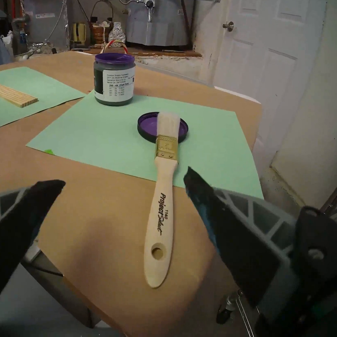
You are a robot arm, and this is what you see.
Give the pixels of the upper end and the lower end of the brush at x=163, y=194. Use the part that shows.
x=170, y=112 and x=152, y=287

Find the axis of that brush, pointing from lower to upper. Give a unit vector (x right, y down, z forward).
x=0.06, y=-0.75, z=0.66

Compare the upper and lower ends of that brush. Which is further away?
The upper end

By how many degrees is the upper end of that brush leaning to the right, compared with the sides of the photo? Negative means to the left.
6

